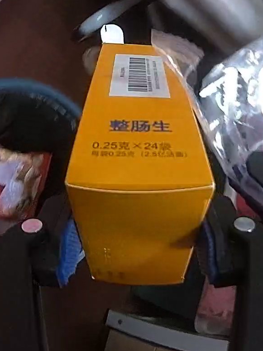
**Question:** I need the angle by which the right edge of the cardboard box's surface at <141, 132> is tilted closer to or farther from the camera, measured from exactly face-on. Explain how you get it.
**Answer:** Normal (right, down, forward): (0.00, -0.67, -0.74)
Result: farther from the camera by 2°

